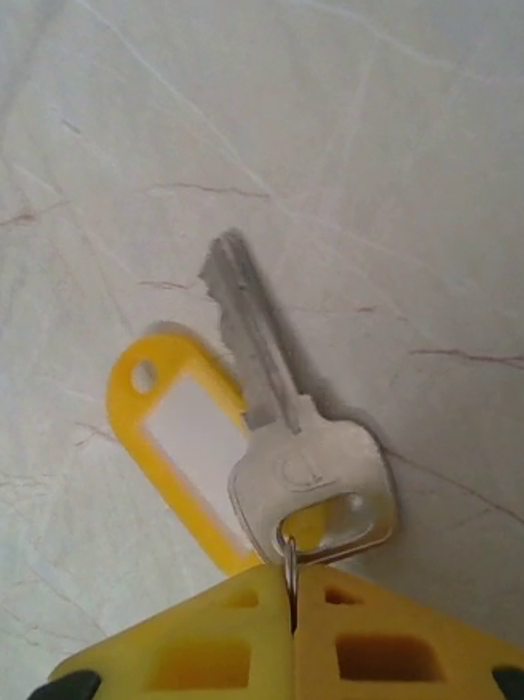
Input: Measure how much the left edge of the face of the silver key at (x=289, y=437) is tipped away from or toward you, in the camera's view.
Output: 26° away from me.
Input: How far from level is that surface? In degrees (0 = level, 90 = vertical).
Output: 13°.
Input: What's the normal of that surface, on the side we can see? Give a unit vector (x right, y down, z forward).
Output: (-0.47, 0.04, -0.88)
